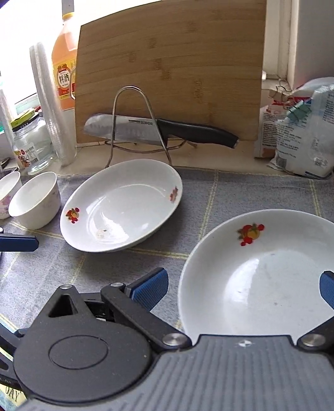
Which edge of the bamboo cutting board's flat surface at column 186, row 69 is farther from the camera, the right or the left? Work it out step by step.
Normal (right, down, forward): x=-0.37, y=0.39, z=-0.84
Result: Left.
